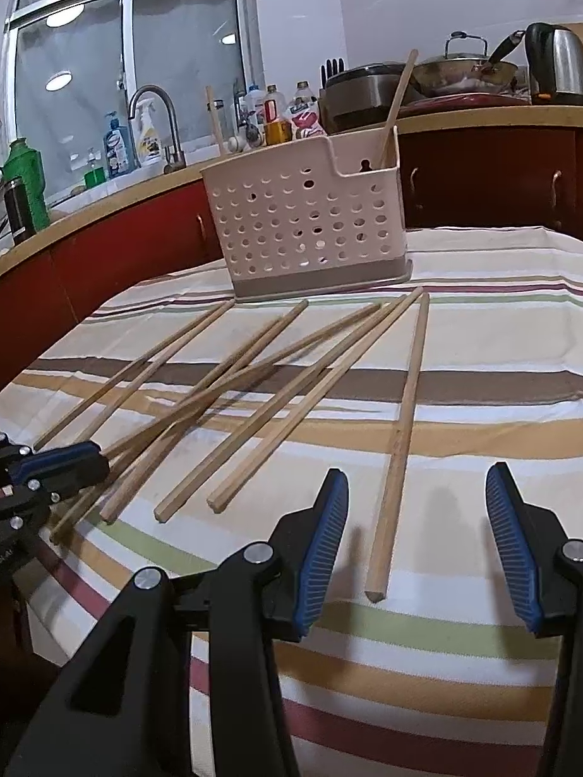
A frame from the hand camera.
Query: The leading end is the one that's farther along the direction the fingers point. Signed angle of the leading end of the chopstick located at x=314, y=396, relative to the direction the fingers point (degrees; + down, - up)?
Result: -25
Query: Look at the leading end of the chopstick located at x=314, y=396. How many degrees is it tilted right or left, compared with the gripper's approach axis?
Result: 27 degrees right.
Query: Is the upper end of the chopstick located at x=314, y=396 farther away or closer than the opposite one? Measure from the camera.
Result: Farther away.
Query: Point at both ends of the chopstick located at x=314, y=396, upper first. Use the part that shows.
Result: x=423, y=287 and x=212, y=509
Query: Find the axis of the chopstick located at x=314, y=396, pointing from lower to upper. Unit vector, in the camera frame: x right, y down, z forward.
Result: (0.61, -0.59, 0.53)
